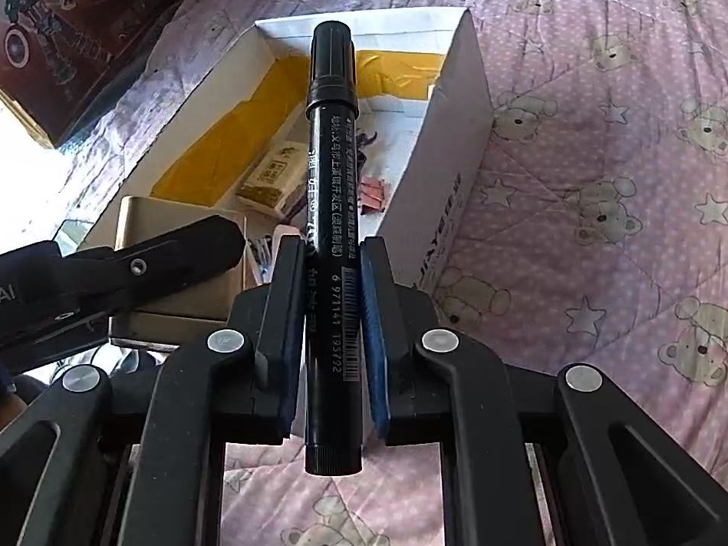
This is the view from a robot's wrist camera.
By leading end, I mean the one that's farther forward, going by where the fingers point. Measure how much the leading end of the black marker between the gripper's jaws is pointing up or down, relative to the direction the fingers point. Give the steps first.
Ends: upper (331, 21); lower (333, 475)
Axis, lower to upper (right, down, forward): [-0.03, -0.97, 0.24]
Fingers: [-0.07, -0.54, 0.84]
Result: 44° up.

